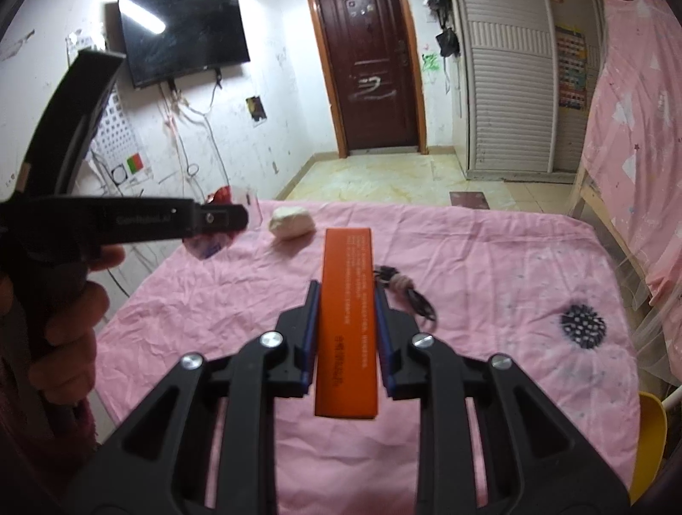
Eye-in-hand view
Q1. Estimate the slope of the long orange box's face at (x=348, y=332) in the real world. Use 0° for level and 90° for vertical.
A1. 13 degrees

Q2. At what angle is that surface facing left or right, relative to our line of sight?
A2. left by 2 degrees

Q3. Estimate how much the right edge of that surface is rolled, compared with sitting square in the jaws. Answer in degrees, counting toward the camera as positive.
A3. 2

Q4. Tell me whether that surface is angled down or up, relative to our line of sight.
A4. up

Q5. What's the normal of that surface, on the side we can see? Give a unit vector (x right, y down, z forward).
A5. x=-0.05, y=-0.61, z=-0.79

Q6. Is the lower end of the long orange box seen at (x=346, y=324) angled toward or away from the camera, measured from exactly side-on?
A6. toward the camera

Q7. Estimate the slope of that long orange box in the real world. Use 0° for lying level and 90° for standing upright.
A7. 10 degrees

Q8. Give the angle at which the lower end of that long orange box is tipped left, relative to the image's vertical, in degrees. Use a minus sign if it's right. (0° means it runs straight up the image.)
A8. 1

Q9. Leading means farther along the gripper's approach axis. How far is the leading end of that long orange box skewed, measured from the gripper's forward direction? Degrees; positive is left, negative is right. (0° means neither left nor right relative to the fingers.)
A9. -1

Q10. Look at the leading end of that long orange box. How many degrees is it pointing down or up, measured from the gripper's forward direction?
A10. up by 32 degrees

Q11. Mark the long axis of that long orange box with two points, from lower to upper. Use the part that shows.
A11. (x=345, y=419) and (x=347, y=227)

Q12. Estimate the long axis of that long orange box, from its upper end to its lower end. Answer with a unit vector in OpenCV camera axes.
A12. x=-0.02, y=0.79, z=-0.61

